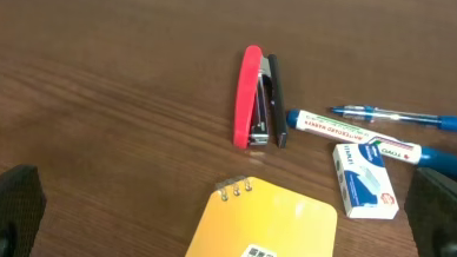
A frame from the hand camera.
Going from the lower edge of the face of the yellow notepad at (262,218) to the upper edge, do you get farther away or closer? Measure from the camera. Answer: Farther away
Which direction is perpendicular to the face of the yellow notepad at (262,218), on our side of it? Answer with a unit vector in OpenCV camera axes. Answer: (0.06, -0.61, -0.79)
